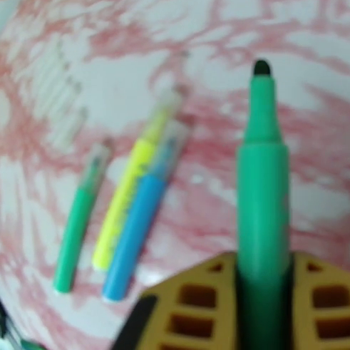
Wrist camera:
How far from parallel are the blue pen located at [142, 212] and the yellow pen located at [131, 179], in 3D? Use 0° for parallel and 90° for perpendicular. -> 1°.
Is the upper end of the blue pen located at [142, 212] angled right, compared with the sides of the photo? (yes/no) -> Yes.
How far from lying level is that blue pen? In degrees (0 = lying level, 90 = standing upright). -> 2°.
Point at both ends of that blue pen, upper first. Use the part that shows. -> [181, 122] and [111, 301]
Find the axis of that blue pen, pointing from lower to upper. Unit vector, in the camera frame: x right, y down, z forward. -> (0.41, -0.91, -0.05)
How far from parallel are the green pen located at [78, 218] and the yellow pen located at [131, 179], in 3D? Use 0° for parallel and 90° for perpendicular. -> 2°.
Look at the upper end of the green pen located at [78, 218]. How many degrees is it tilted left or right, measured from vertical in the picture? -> Right by 16°.
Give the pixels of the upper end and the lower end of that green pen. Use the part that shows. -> [105, 143] and [61, 292]
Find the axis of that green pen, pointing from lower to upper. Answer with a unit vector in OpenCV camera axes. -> (0.39, -0.92, -0.05)
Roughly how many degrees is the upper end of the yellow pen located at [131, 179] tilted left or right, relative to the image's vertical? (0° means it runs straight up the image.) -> Right by 23°.
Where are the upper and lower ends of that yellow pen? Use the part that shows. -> [174, 89] and [97, 269]
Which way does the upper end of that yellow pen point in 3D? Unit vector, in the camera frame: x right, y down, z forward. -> (0.43, -0.90, -0.05)
